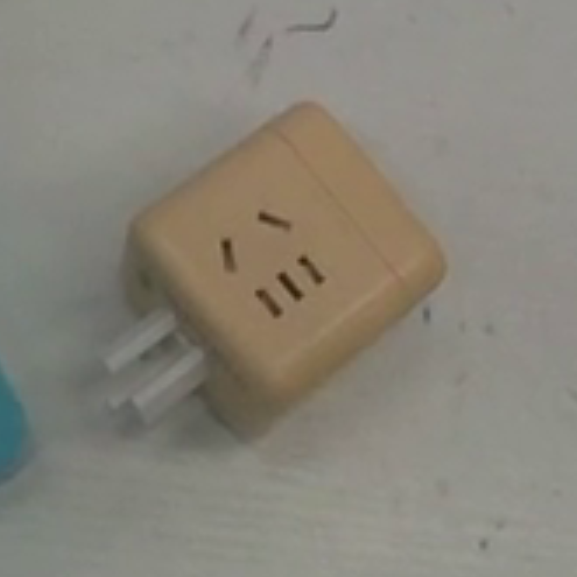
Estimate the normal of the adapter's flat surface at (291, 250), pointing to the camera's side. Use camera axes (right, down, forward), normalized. [0.16, -0.25, -0.96]
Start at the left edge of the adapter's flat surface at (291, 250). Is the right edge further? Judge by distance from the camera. yes
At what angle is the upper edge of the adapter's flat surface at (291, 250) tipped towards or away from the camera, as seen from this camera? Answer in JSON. {"direction": "away", "degrees": 16}
